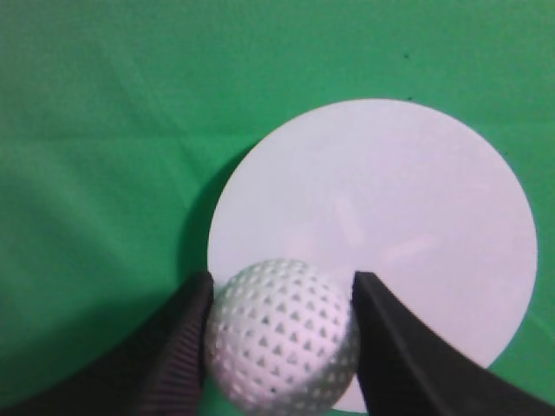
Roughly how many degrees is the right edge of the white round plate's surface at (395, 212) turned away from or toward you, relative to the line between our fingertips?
7° toward me
